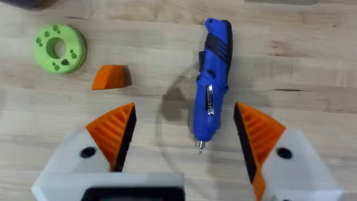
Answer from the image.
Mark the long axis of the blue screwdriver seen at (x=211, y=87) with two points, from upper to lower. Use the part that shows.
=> (x=222, y=19) and (x=200, y=153)
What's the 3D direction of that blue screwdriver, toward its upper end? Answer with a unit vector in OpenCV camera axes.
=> [0.15, -0.99, -0.05]
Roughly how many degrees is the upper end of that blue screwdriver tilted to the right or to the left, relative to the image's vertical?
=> 9° right.
